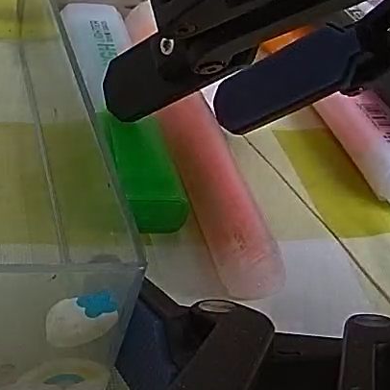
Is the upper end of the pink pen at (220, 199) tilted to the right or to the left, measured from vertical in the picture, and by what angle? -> 24 degrees left
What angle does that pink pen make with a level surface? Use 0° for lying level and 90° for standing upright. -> 14 degrees
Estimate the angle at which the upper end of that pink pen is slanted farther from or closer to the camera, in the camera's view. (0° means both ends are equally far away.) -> 29 degrees farther
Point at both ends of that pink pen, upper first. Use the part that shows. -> (175, 101) and (262, 298)
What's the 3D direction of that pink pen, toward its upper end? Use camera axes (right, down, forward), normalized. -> [-0.35, -0.80, 0.49]
